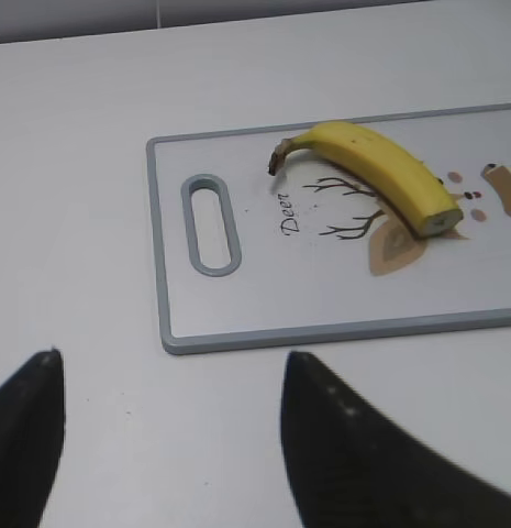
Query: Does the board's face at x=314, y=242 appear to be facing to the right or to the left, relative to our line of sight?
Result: To the right.
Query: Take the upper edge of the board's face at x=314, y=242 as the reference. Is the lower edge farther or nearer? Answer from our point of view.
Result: Nearer.
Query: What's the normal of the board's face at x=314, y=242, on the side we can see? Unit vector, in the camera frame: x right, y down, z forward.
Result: [0.07, -0.61, -0.79]
